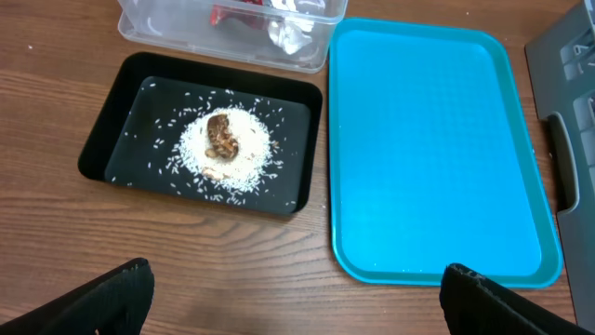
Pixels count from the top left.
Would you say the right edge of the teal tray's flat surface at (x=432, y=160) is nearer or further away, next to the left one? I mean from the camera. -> Further away.
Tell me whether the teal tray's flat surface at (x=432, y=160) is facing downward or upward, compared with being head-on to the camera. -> Upward.
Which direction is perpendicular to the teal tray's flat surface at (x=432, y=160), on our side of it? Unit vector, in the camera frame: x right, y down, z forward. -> [0.10, -0.35, -0.93]
